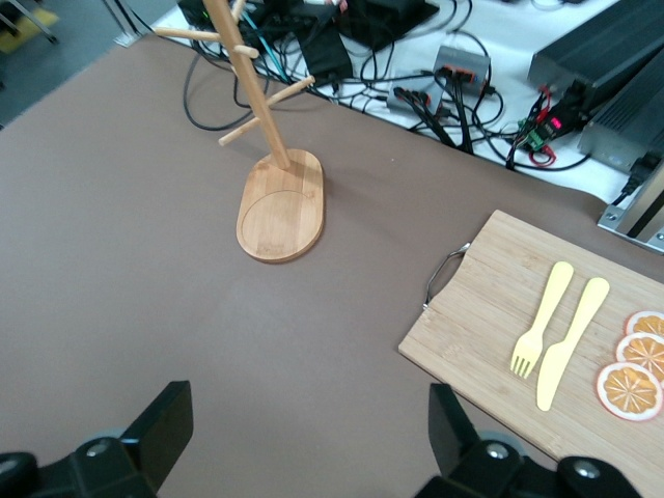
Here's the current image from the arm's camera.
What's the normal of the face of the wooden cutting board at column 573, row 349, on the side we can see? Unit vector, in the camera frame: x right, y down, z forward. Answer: [-0.20, -0.50, -0.84]
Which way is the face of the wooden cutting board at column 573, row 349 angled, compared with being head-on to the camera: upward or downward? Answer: Up.
